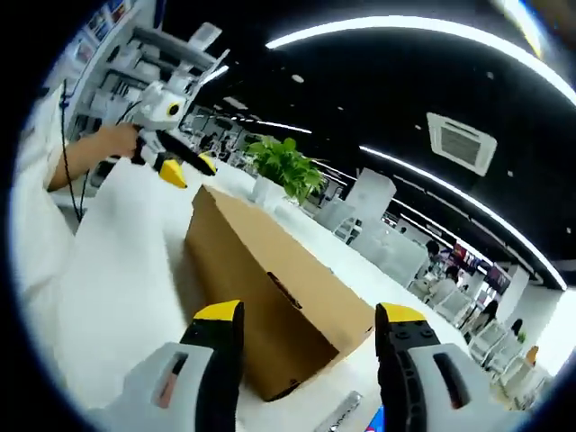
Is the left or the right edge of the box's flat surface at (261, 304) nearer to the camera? right
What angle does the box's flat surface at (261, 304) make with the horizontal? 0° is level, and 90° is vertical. 90 degrees
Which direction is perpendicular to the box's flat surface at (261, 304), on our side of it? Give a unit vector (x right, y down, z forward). [-0.66, -0.22, -0.72]
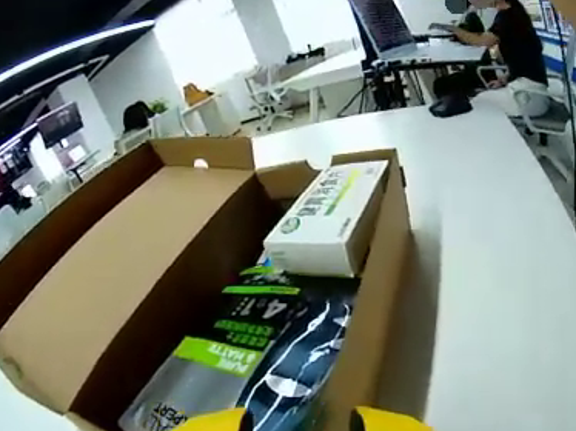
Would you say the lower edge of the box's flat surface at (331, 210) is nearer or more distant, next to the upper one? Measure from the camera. nearer
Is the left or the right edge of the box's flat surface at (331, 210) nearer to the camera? right
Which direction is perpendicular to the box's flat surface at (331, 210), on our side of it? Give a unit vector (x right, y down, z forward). [-0.34, -0.82, -0.46]
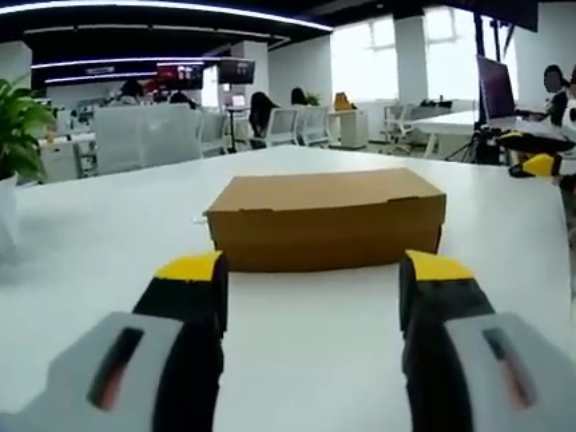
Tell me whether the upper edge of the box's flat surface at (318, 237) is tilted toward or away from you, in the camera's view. toward
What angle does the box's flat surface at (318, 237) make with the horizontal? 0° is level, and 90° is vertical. 87 degrees
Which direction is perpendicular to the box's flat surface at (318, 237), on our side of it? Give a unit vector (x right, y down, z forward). [-0.04, 0.46, -0.89]
